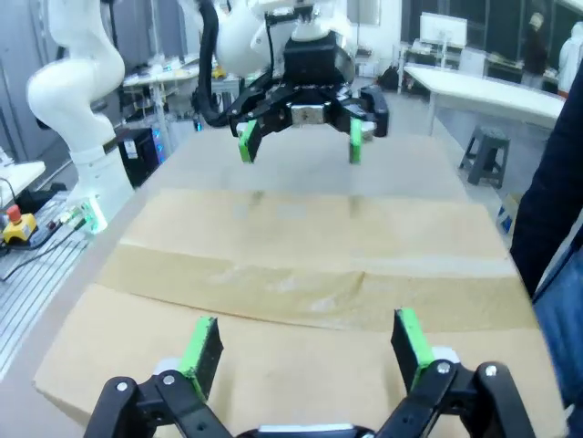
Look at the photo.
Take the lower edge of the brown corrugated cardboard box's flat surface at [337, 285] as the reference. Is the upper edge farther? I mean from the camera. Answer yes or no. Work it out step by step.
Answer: Normal (right, down, forward): (-0.02, -0.80, -0.60)
Result: Yes.
